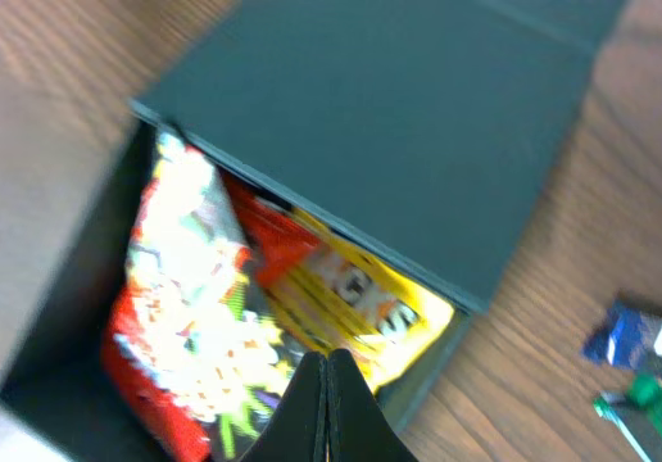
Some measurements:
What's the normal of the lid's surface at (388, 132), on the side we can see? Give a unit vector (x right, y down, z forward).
x=0.14, y=-0.38, z=-0.91
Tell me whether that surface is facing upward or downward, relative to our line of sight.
upward
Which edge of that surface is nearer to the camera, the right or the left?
the left edge
